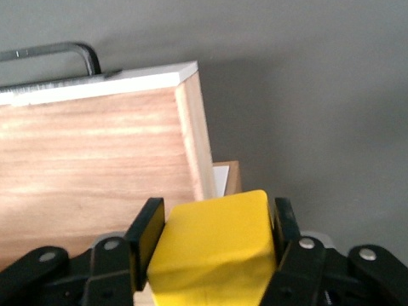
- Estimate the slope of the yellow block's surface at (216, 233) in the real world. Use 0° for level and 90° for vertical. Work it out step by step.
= Normal (right, down, forward): [-0.19, -0.90, -0.40]
Up: [-0.13, 0.41, -0.90]
Result: 89 degrees
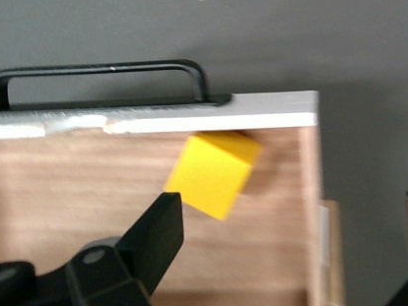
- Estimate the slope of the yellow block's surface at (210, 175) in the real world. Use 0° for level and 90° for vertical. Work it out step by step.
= Normal (right, down, forward): [-0.30, 0.38, -0.88]
Up: [-0.27, 0.37, -0.89]
Result: 2 degrees
